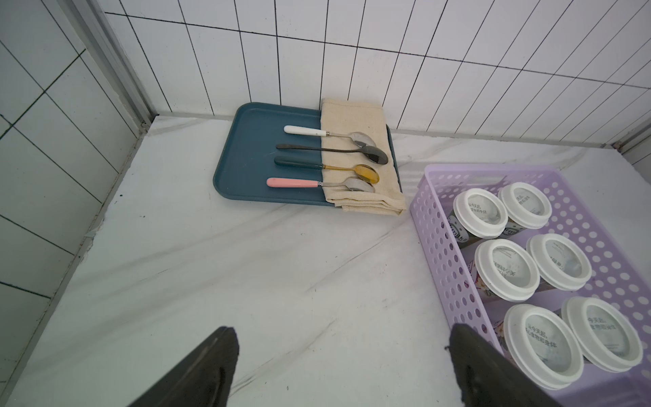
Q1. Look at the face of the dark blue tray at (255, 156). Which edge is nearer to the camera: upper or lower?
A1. lower

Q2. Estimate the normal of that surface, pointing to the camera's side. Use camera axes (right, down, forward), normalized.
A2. x=0.10, y=-0.56, z=-0.82

